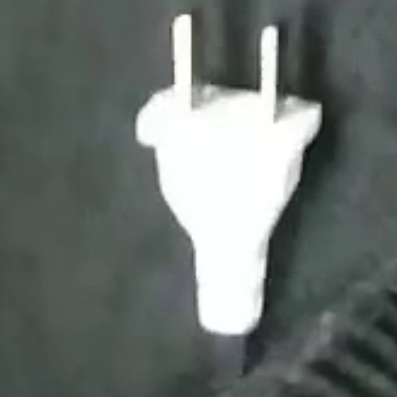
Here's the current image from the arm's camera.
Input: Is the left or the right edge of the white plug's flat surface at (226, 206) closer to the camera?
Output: The right edge.
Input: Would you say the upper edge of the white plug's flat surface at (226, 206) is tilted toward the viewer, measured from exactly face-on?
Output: Yes.
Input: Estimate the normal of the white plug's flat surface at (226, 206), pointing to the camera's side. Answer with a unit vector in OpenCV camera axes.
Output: (-0.22, 0.60, -0.77)
